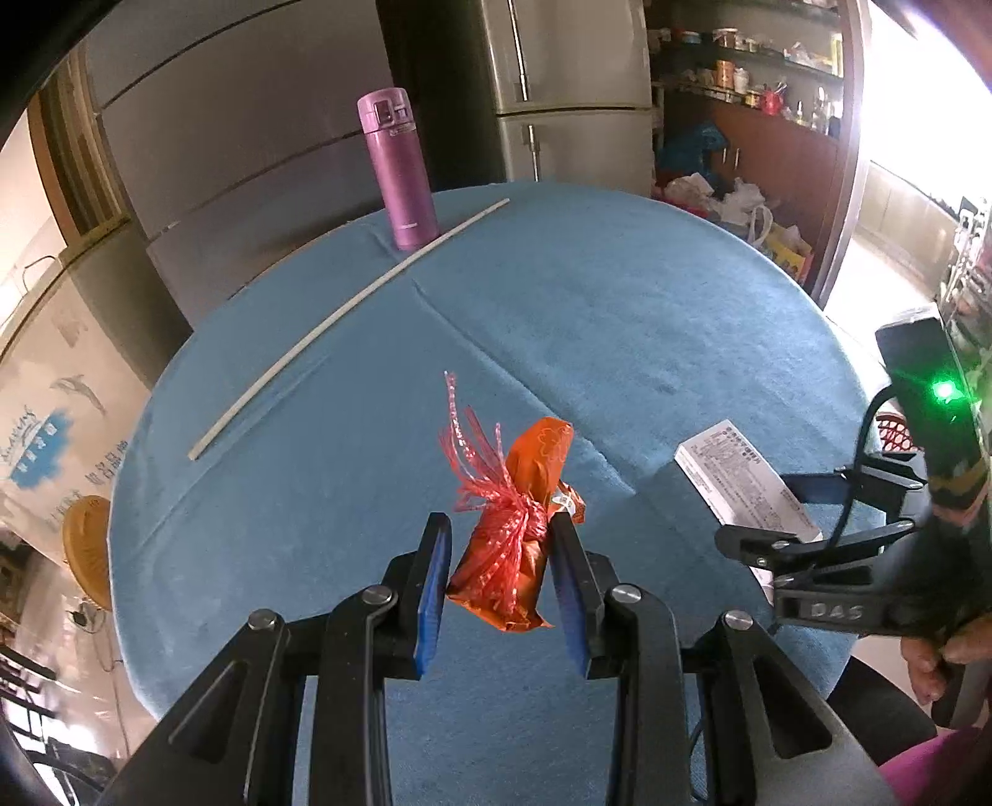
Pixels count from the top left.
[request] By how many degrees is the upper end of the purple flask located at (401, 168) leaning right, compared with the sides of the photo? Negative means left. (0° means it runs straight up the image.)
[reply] -15
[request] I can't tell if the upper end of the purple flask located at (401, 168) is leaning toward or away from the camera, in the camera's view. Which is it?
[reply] Toward.
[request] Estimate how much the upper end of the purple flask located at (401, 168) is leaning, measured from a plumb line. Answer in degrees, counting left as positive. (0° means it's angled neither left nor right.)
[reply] 1
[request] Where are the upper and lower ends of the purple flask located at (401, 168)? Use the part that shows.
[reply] (380, 89) and (423, 248)
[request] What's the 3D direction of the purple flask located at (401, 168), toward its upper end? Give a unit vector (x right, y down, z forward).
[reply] (-0.13, -0.63, -0.77)
